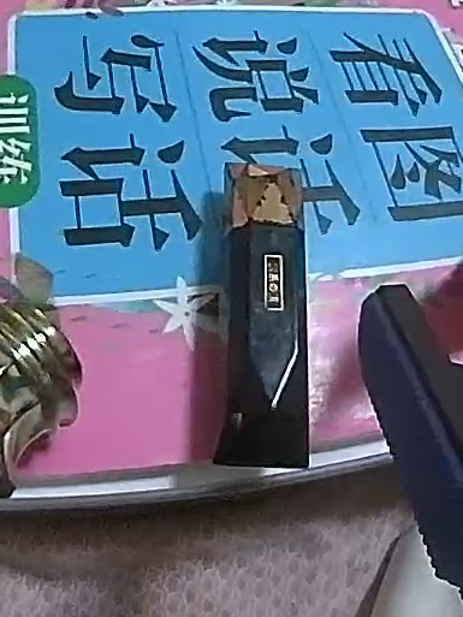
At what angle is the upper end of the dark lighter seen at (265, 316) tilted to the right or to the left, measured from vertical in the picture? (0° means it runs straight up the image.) 0 degrees
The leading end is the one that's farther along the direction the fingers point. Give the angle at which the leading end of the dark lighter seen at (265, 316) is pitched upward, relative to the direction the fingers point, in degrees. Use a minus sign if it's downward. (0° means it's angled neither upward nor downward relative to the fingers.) 36
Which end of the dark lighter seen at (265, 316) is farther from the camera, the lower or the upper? The upper end
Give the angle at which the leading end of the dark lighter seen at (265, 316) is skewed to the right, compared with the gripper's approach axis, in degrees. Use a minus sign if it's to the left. 4
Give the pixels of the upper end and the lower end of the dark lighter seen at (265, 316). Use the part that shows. (265, 164) and (263, 468)
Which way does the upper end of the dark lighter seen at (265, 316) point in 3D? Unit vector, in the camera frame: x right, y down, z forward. [0.02, -0.92, 0.40]
